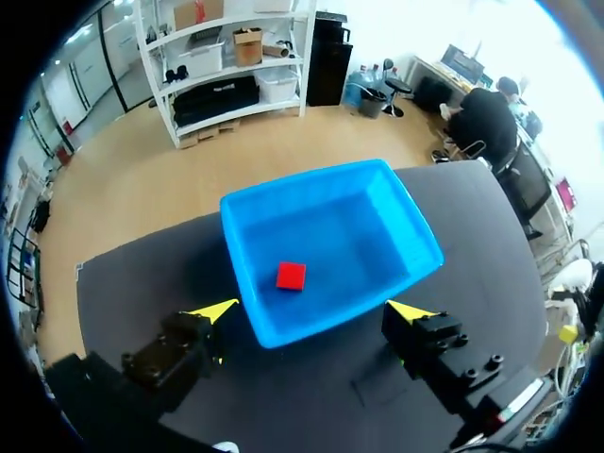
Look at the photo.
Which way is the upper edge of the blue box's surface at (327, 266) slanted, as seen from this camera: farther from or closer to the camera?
Farther.
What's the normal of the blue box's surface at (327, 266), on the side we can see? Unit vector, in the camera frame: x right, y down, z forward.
x=0.06, y=-0.43, z=-0.90
